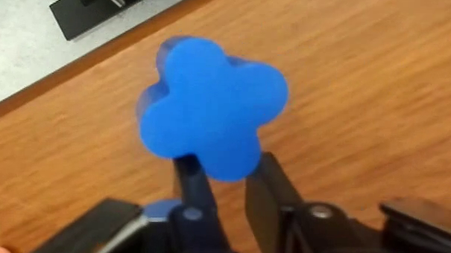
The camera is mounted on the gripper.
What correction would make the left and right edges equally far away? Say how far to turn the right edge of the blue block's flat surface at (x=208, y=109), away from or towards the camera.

Turn it towards the camera by 8 degrees.

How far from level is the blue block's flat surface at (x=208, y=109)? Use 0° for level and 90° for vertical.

12 degrees.

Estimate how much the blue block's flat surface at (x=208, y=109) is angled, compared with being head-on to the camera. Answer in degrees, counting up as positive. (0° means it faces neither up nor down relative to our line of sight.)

-10

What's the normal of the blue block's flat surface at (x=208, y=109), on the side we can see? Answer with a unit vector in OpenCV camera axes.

x=0.16, y=0.19, z=-0.97

